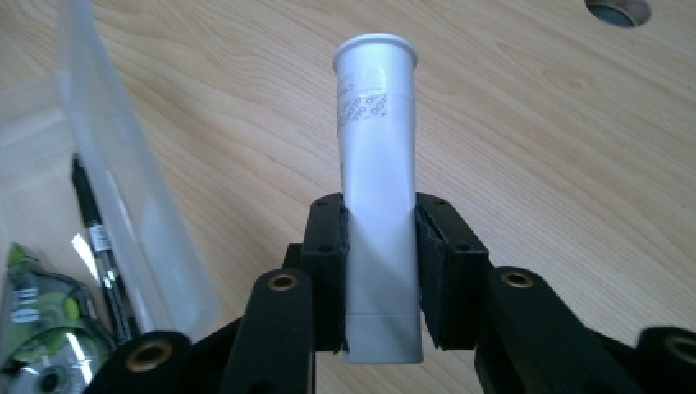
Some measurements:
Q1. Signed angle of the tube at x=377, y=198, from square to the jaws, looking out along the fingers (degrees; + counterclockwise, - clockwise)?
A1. 2

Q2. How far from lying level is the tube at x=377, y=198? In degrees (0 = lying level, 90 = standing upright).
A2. 12°

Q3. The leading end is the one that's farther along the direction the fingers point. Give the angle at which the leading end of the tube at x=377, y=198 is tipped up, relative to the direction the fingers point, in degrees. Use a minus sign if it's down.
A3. 59

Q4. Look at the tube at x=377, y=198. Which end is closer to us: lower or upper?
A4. lower

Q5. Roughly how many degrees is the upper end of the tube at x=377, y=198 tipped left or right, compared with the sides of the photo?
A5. left by 3°

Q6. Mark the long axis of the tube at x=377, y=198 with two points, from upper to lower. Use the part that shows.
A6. x=370, y=33 and x=384, y=363

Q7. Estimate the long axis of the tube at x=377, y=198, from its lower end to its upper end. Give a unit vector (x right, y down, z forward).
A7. x=-0.02, y=-0.97, z=0.22

